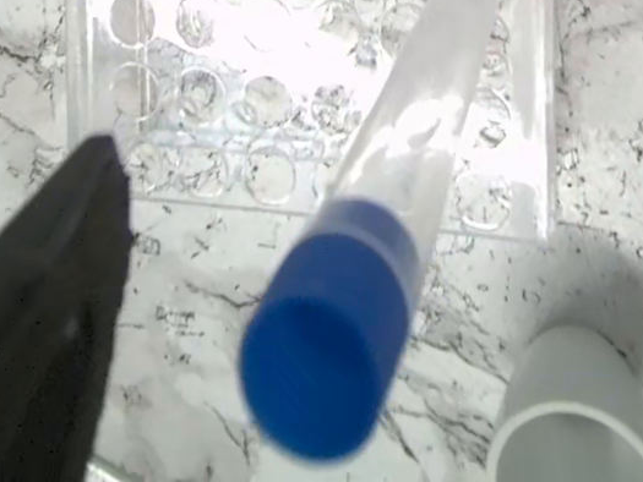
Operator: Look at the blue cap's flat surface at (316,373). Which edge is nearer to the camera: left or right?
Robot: right
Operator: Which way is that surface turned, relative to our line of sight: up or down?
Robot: down
